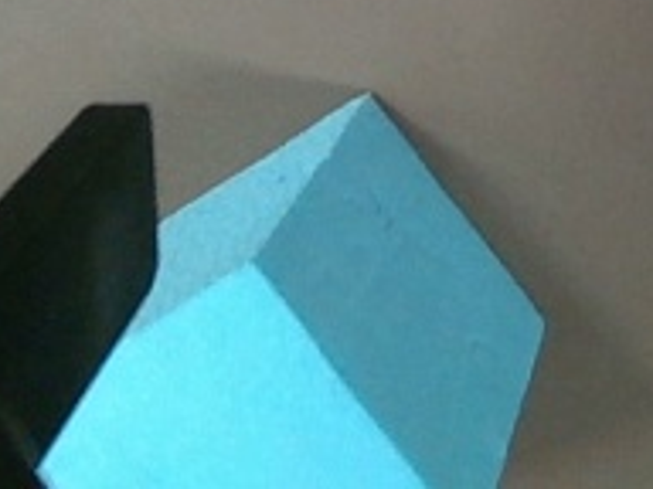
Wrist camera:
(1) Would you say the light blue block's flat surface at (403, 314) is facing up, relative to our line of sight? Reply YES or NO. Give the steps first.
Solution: Normal (right, down, forward): (0.72, -0.40, -0.57)
Result: YES
